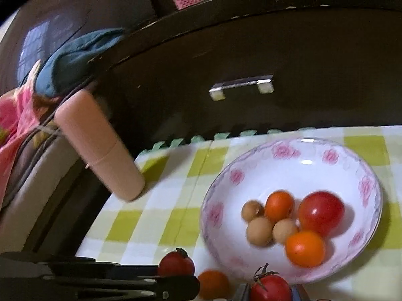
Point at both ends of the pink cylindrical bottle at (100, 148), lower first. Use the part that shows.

(135, 197) and (69, 97)

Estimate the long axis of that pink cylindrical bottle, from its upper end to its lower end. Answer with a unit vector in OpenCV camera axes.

x=0.34, y=0.78, z=0.52

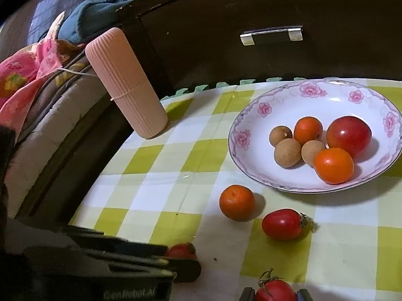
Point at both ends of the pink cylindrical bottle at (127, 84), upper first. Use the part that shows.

(99, 35) and (157, 134)

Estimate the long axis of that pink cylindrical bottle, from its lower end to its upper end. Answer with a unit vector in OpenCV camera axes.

x=-0.38, y=-0.70, z=-0.60

